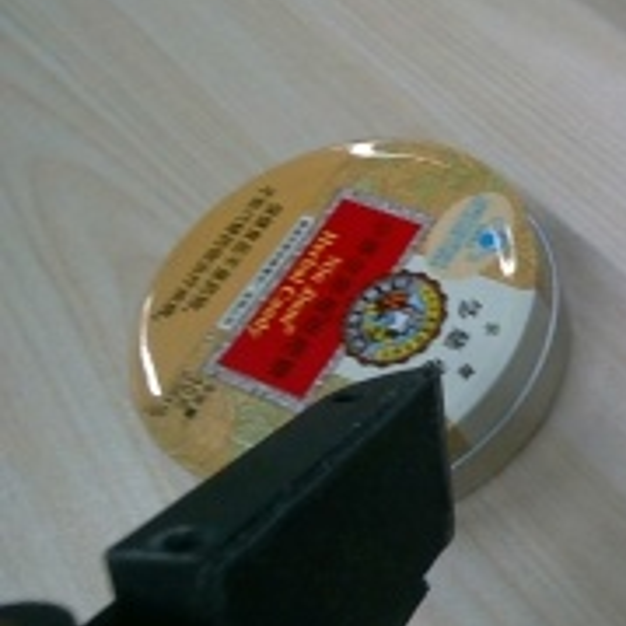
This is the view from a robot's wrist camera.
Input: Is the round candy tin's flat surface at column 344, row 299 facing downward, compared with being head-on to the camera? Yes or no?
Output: No
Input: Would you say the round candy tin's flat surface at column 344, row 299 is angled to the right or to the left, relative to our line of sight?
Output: Left
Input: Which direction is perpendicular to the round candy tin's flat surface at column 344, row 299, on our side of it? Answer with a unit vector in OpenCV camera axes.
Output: x=-0.48, y=-0.48, z=-0.74
